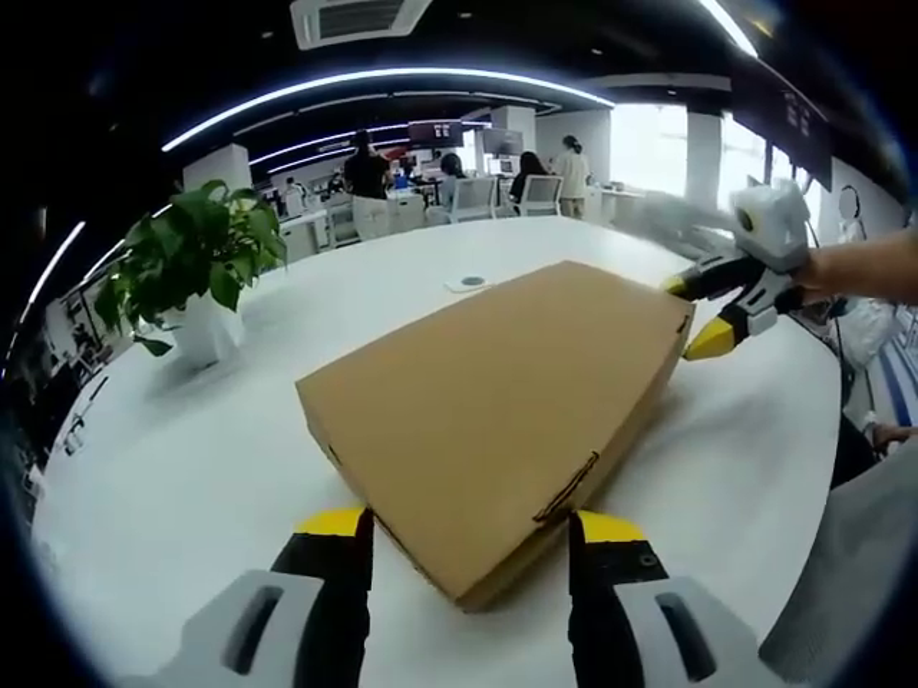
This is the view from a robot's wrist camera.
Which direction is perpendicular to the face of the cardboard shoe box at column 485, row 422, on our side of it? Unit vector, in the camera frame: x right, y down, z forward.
x=-0.07, y=-0.83, z=-0.55
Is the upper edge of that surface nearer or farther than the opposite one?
Farther.
